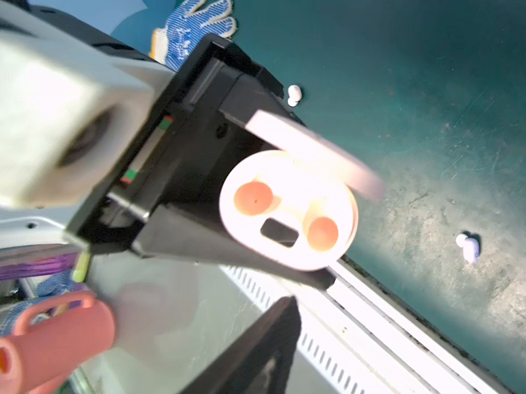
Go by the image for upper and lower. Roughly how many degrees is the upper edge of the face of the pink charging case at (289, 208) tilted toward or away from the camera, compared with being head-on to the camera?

10 degrees toward the camera

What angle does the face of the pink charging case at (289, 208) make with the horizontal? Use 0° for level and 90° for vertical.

40 degrees

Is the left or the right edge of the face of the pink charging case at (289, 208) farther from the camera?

the left edge

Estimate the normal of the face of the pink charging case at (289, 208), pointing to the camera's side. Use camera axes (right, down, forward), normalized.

(-0.21, 0.13, -0.97)

